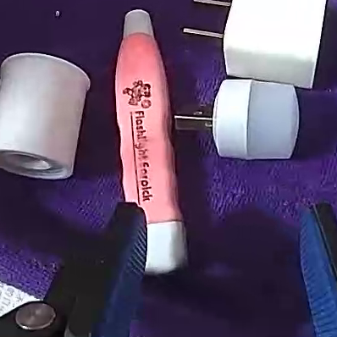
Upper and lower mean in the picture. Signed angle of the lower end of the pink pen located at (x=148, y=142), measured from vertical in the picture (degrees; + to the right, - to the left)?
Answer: 7
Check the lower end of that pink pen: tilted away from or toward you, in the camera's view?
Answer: Toward.
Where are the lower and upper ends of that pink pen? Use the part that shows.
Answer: (x=165, y=273) and (x=134, y=9)
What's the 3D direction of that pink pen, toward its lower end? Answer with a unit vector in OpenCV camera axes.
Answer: [0.12, 0.93, -0.34]
